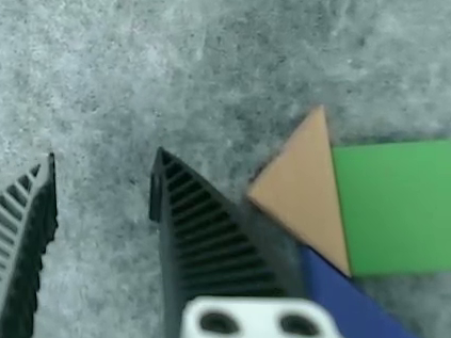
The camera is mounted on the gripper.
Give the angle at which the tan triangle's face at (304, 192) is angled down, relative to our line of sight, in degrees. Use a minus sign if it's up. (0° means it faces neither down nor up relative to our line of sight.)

-3

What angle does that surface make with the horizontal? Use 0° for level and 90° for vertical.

2°.

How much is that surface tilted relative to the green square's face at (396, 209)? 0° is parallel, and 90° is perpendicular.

2°.

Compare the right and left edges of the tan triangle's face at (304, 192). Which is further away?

The right edge.

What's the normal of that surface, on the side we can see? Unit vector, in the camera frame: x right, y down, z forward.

(0.15, -0.09, -0.98)

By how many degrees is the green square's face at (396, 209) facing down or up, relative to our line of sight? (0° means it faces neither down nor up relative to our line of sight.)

Up by 1°.

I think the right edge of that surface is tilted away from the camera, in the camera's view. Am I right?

Yep.

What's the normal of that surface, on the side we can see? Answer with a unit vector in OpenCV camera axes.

(0.13, -0.07, -0.99)

